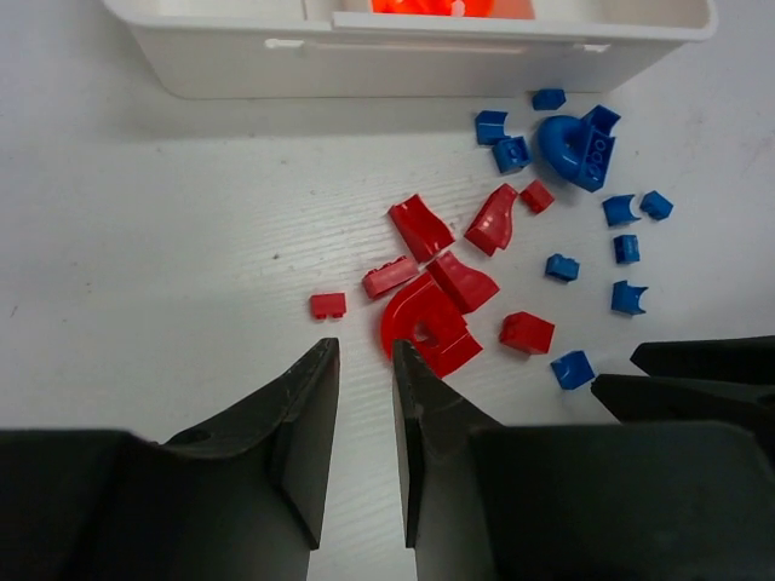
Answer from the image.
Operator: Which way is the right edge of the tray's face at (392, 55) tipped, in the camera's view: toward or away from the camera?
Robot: away
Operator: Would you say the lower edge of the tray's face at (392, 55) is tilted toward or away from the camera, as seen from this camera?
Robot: away
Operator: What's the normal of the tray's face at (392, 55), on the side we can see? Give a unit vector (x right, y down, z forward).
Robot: (0.14, 0.99, -0.04)
